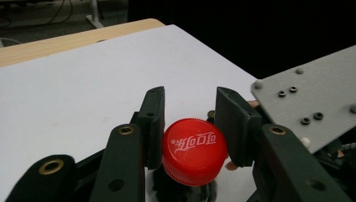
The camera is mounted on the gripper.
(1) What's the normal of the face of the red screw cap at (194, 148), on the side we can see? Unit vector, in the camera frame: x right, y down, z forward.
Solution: [0.04, -0.67, -0.74]
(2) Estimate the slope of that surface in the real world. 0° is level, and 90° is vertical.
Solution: 10°
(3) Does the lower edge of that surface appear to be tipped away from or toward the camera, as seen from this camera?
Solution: toward the camera
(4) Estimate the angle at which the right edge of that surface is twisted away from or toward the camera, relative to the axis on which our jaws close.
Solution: 2° away from the camera
